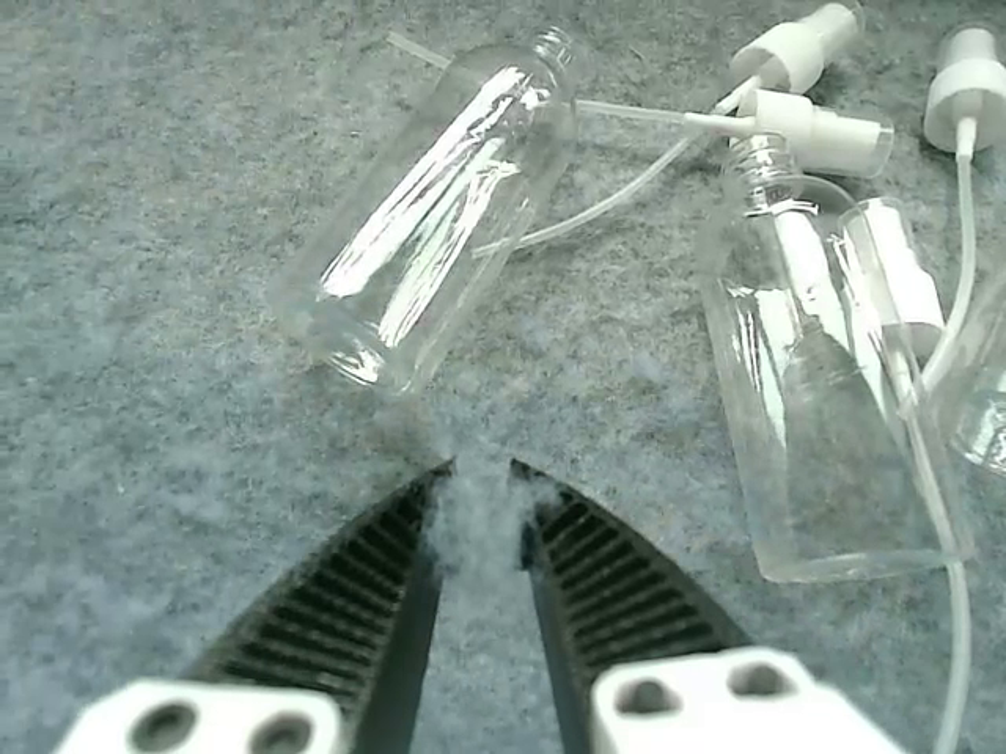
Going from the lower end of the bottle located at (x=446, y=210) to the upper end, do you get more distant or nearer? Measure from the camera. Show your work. Ends: upper (x=550, y=23); lower (x=350, y=379)
Axis, lower to upper (right, down, forward): (0.41, -0.85, 0.31)
Result: More distant.
